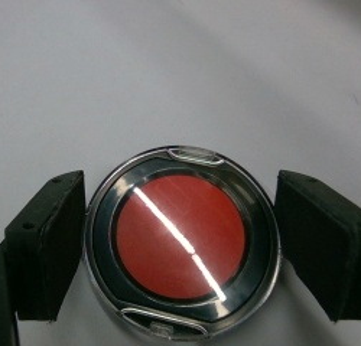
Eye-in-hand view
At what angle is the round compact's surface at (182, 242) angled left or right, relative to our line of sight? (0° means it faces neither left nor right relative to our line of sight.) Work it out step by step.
Normal (right, down, forward): x=0.01, y=-0.43, z=-0.90
Result: Right by 1 deg.

